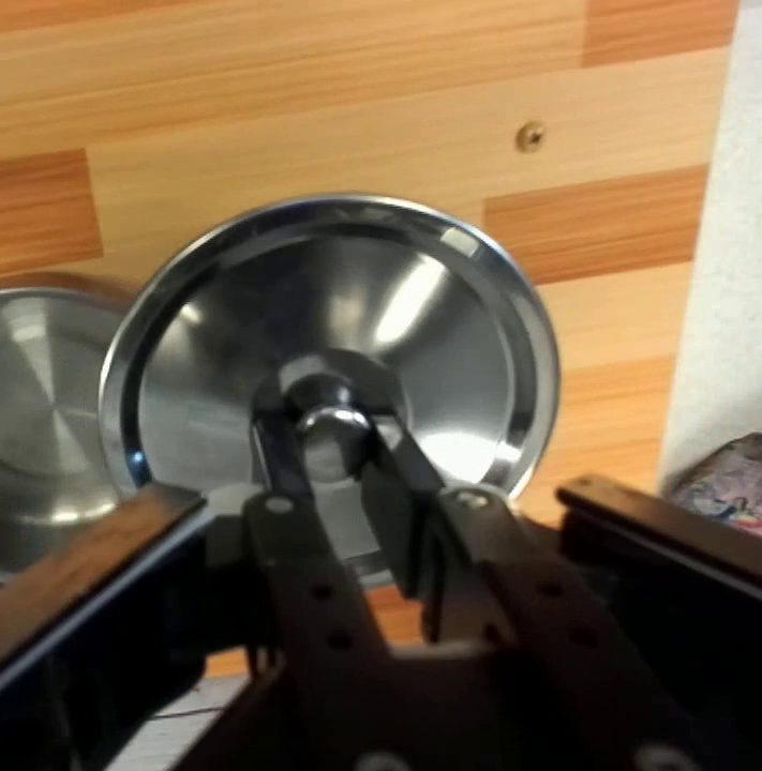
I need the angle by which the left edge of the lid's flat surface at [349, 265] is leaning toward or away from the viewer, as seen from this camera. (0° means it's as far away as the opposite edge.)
toward the viewer by 8°
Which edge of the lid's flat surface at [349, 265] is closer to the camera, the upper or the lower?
the upper edge
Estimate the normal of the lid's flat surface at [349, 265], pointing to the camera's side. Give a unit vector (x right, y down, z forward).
(0.15, 0.46, -0.88)
